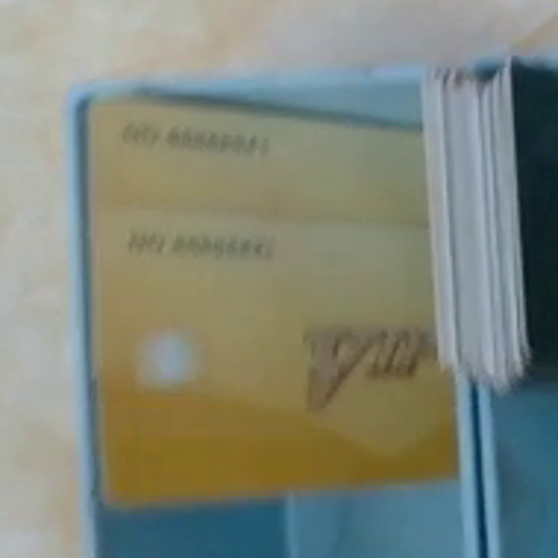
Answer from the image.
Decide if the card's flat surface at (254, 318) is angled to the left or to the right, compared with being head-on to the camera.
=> Right.
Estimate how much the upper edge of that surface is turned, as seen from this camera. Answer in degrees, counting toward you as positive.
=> -6
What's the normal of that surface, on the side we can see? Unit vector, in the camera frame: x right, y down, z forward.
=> (0.26, -0.13, -0.96)
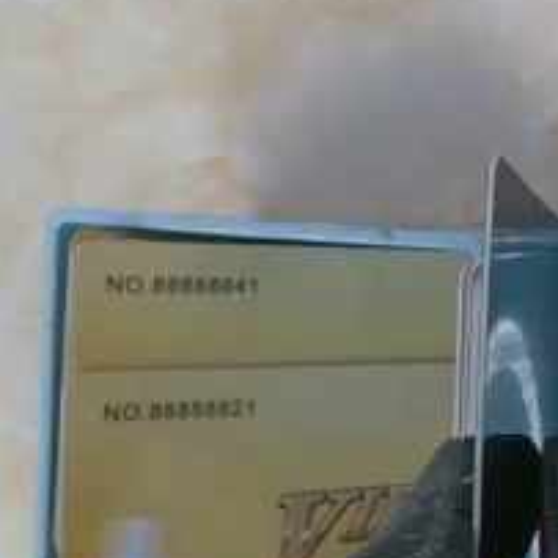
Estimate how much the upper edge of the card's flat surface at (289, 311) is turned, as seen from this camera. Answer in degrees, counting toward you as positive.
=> 4
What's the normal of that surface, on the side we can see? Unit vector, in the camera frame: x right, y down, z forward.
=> (0.34, 0.04, -0.94)
